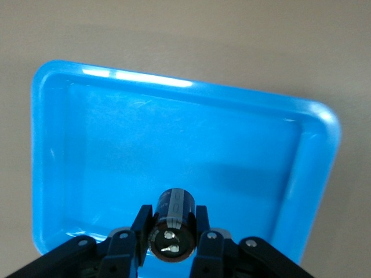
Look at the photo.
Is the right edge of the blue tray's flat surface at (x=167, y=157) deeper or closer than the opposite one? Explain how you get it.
Normal (right, down, forward): (-0.13, 0.20, -0.97)
Result: Closer.

